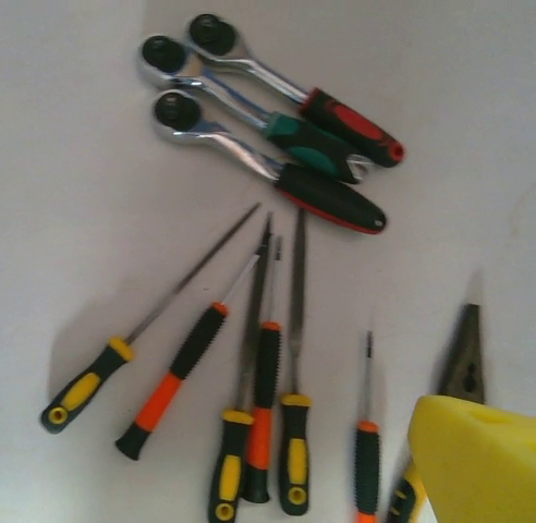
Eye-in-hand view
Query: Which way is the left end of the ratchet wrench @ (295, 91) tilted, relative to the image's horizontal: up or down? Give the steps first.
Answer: Ends: left (188, 25); right (401, 159)
Result: Up
